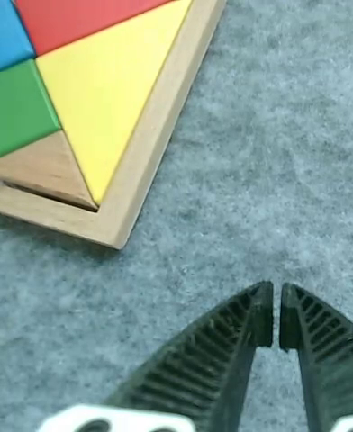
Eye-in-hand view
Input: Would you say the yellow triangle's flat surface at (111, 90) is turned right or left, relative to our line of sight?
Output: Left.
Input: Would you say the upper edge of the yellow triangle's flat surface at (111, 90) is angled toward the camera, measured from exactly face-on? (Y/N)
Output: N
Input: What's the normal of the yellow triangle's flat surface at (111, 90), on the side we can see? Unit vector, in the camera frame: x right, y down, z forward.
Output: (-0.25, -0.27, -0.93)
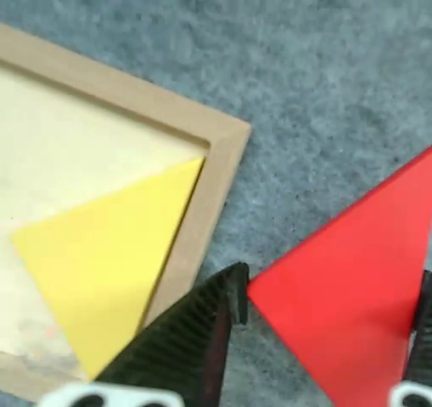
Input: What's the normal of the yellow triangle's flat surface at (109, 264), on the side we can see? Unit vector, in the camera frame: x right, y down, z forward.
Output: (-0.16, 0.17, -0.97)
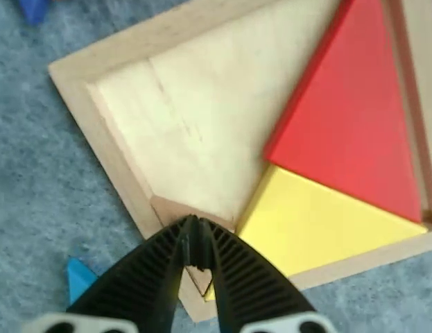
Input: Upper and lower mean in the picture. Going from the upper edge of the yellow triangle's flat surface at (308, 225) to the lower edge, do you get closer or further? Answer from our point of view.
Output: Further.
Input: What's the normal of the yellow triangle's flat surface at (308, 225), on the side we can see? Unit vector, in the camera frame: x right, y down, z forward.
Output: (0.02, 0.36, -0.93)
